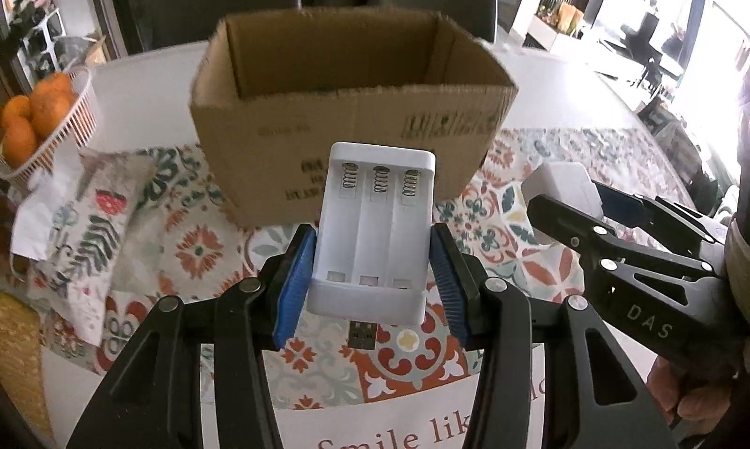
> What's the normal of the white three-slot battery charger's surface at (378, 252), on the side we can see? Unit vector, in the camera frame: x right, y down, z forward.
[0.01, -0.20, -0.98]
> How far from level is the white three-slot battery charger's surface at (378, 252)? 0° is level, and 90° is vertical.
16°
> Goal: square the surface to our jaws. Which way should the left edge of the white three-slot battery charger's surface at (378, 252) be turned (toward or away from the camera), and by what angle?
turn it 1° toward the camera
